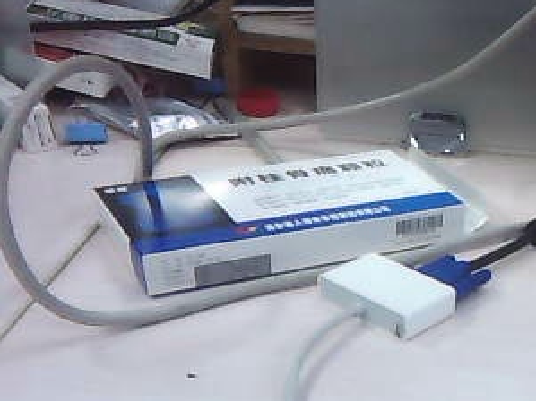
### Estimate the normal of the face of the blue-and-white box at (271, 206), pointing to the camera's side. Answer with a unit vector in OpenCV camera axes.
[-0.04, -0.91, -0.40]

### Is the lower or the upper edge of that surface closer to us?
the lower edge

